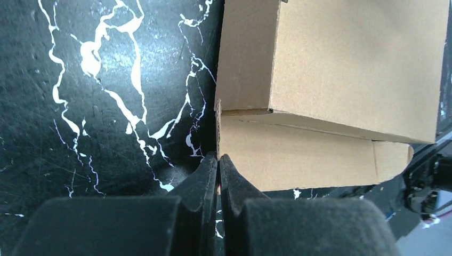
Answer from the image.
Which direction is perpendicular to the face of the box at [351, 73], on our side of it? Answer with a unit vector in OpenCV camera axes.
[0.53, 0.04, -0.85]
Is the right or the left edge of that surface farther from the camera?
Right
